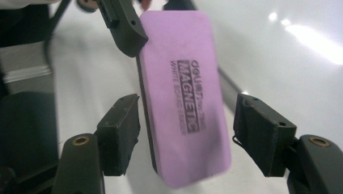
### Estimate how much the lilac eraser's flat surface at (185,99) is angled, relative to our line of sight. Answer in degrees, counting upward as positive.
5

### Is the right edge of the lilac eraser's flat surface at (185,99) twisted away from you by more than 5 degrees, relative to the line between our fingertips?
Yes

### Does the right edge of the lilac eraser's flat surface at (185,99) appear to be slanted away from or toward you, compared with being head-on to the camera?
Away

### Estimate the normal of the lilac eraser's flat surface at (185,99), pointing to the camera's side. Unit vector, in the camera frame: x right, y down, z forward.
(0.29, -0.09, -0.95)

